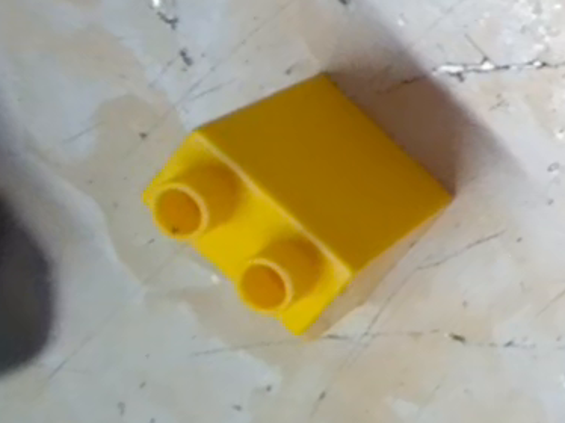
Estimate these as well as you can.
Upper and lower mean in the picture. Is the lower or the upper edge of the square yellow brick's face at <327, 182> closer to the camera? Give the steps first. Normal (right, down, forward): (0.44, -0.60, -0.67)
Result: Lower
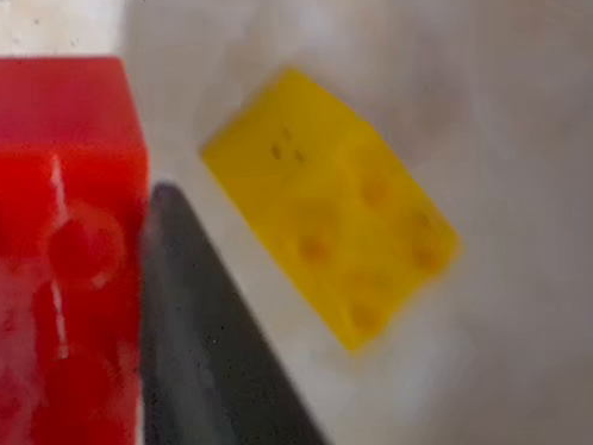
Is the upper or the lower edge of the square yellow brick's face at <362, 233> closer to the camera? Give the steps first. Normal (right, down, forward): (0.42, 0.34, -0.84)
Result: Upper
